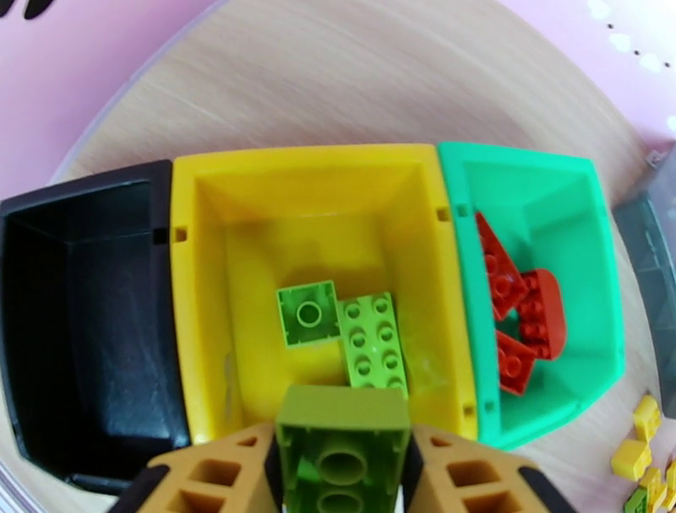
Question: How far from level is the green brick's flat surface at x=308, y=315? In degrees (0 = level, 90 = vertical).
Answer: 3°

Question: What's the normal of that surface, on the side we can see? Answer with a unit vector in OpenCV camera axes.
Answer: (0.12, -0.12, -0.98)

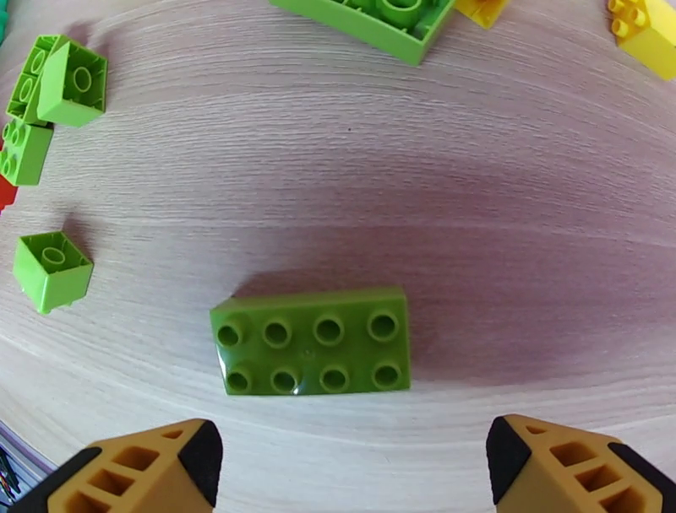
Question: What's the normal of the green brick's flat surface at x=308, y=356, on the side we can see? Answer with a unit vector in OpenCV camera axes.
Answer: (-0.10, 0.12, -0.99)

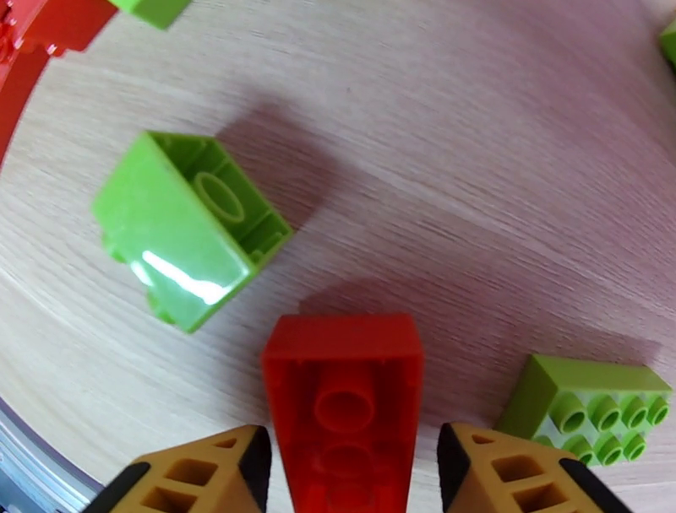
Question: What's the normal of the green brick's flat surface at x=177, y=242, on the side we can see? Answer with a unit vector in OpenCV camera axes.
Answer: (-0.06, 0.24, -0.97)

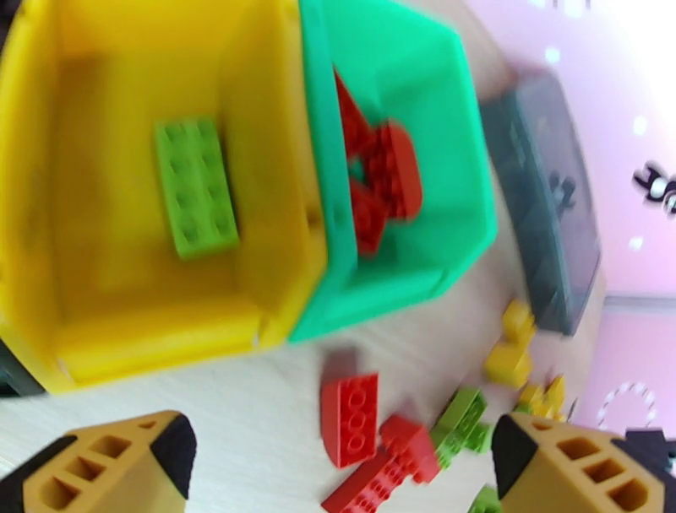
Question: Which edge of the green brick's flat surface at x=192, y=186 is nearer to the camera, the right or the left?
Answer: left

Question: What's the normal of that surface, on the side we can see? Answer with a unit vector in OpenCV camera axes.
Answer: (0.55, -0.02, -0.84)

